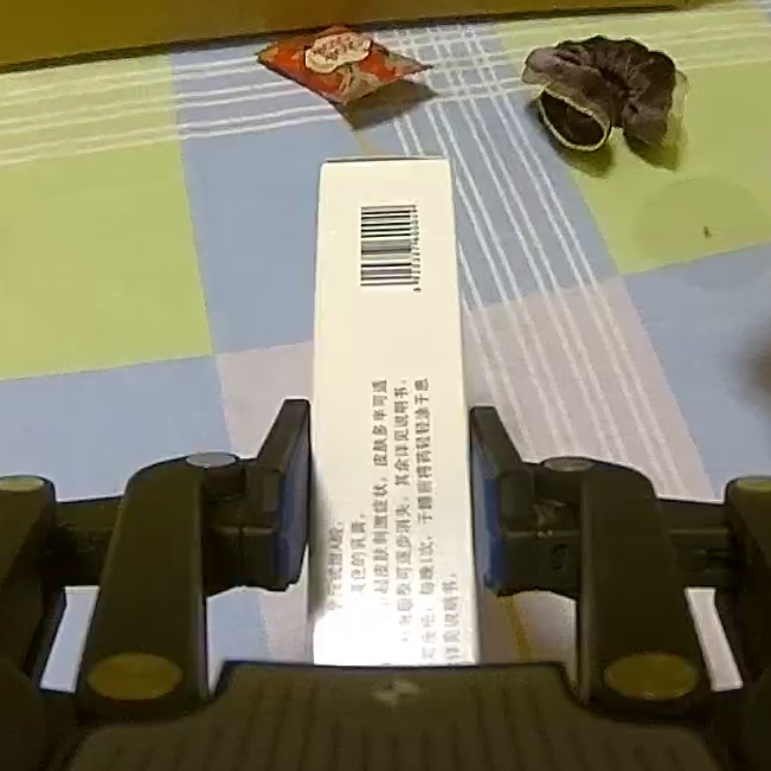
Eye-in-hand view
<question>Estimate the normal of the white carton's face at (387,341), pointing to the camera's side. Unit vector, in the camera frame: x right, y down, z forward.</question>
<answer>[-0.07, -0.40, -0.91]</answer>
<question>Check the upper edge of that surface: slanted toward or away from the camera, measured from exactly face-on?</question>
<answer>Away.</answer>
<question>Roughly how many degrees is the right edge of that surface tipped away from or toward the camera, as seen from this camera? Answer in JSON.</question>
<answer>{"direction": "toward", "degrees": 4}</answer>
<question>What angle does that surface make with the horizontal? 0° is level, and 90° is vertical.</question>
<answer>8 deg.</answer>
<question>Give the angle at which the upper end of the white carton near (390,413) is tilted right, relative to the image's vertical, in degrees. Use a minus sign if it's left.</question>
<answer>-1</answer>
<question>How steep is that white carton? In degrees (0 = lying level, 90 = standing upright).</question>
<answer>3 deg.</answer>
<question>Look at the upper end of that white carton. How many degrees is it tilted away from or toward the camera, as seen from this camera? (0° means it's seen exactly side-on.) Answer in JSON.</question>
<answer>{"direction": "away", "degrees": 22}</answer>
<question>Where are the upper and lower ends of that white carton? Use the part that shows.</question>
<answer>(388,158) and (393,665)</answer>
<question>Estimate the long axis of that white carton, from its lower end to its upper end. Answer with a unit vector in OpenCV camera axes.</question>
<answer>[-0.01, -0.93, 0.38]</answer>
